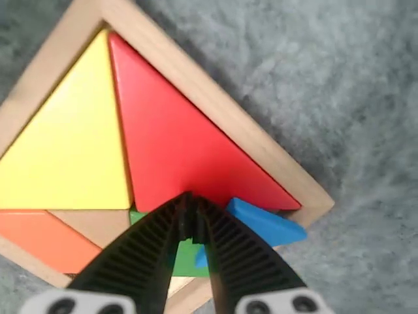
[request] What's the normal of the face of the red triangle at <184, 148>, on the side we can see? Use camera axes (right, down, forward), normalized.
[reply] [-0.01, 0.42, -0.91]
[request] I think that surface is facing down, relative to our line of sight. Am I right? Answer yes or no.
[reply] yes
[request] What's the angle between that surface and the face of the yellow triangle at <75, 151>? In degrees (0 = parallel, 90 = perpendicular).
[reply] 1 deg
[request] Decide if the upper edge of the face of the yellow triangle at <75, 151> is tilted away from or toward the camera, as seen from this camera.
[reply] toward
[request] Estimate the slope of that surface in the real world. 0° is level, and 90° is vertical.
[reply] 2 deg
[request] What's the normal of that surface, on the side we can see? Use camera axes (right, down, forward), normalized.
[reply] [-0.02, 0.40, -0.91]
